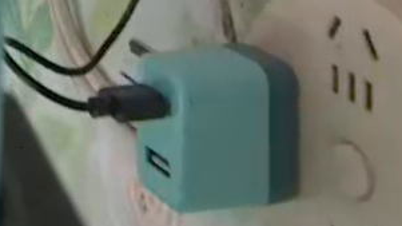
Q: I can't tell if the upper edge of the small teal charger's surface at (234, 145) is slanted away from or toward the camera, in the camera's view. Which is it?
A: toward
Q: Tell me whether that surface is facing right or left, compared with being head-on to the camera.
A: right
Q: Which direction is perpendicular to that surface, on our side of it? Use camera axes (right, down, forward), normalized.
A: [0.59, 0.29, -0.75]
